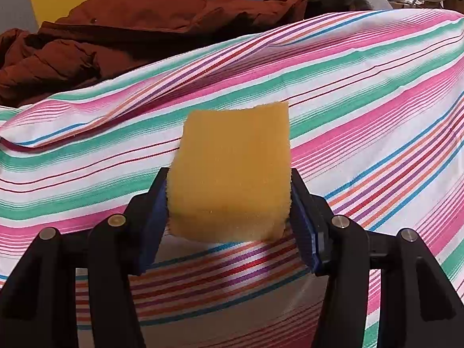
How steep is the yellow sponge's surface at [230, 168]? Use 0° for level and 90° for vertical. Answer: 1 degree
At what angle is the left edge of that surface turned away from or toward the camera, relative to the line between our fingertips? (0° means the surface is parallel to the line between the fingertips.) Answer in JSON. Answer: {"direction": "away", "degrees": 7}
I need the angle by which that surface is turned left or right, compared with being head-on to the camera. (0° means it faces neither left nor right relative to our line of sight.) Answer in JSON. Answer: {"direction": "left", "degrees": 7}
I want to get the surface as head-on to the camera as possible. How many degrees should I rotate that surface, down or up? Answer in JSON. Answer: {"turn": "down", "degrees": 29}
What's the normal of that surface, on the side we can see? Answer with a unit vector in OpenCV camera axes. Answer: [-0.10, -0.47, -0.88]
